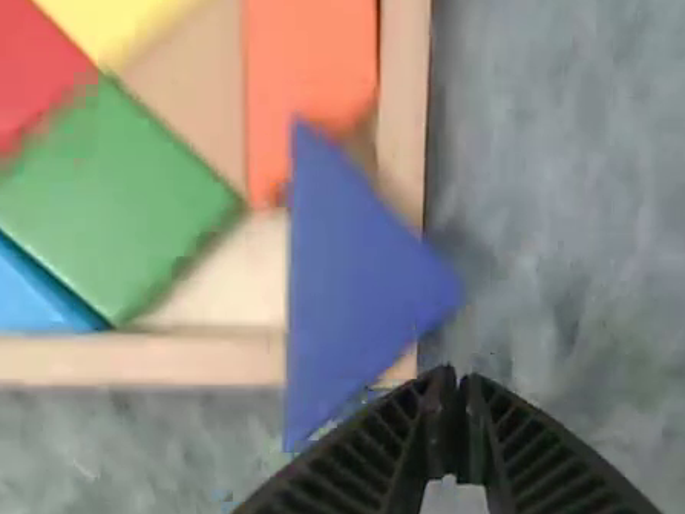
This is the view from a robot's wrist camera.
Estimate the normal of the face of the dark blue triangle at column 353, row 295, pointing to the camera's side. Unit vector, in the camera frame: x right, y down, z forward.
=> [0.04, 0.07, -1.00]
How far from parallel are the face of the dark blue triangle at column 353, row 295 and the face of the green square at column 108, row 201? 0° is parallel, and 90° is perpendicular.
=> 6 deg.
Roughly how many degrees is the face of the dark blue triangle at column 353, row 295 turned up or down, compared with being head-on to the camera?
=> 7 deg down.
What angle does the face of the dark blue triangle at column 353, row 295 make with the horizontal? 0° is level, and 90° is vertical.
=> 6 deg.
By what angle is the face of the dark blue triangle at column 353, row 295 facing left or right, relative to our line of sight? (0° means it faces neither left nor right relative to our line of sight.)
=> 3 deg right.
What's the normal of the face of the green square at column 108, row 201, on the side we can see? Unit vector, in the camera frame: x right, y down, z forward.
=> [-0.06, 0.05, -1.00]
